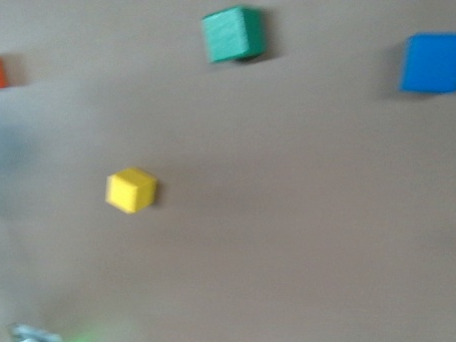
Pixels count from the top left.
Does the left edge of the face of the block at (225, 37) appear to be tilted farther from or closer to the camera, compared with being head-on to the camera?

farther

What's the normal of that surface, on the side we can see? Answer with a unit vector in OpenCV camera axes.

x=-0.46, y=0.29, z=-0.84

